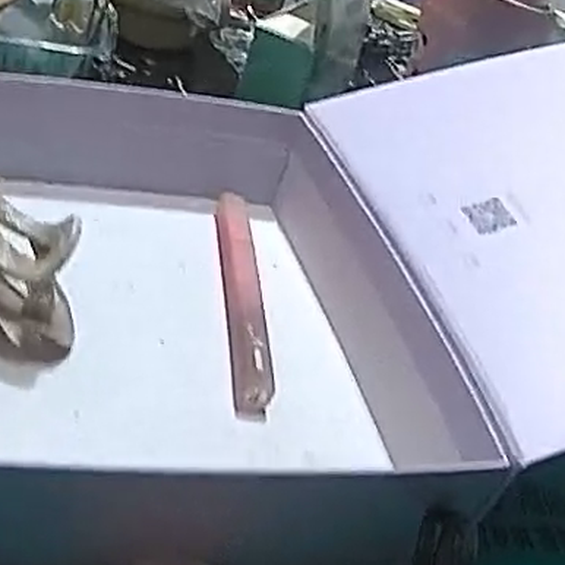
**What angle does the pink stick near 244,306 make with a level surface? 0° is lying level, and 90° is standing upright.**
2 deg.

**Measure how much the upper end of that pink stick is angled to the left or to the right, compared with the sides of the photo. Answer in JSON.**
{"direction": "left", "degrees": 7}

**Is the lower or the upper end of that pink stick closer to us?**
Lower.

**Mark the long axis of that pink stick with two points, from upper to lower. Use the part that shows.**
229,192 and 255,419

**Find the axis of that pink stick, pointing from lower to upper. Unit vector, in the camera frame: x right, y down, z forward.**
[-0.11, -0.62, 0.77]

